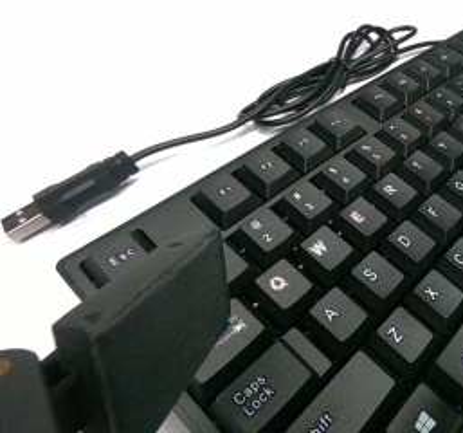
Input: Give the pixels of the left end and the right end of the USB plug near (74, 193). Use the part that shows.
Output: (7, 234) and (131, 158)
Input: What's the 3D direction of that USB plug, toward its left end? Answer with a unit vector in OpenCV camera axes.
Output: [-0.75, 0.63, -0.19]
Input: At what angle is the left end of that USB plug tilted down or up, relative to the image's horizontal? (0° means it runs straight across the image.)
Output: Down by 32 degrees.
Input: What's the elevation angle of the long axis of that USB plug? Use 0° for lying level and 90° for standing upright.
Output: 7 degrees.
